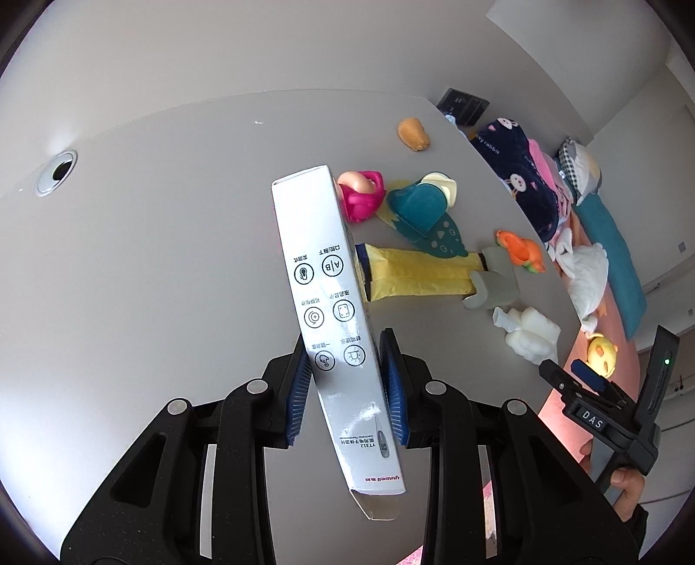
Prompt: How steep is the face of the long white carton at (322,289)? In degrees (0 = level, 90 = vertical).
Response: 36°.

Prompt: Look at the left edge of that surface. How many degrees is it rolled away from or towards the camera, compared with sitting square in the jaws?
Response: 8° away from the camera.

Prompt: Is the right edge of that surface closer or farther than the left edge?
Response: Closer.

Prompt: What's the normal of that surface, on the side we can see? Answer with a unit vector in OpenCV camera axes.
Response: x=-0.13, y=0.02, z=-0.99

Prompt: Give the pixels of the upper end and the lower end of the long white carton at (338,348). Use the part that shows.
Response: (300,170) and (384,521)

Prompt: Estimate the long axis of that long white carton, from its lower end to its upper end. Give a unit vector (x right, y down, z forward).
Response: x=-0.22, y=-0.97, z=0.03

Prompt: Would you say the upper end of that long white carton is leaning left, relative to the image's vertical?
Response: Yep.

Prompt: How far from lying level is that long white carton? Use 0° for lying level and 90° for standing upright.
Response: 15°.

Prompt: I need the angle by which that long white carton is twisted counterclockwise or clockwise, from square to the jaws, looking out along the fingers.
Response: 14° counterclockwise.

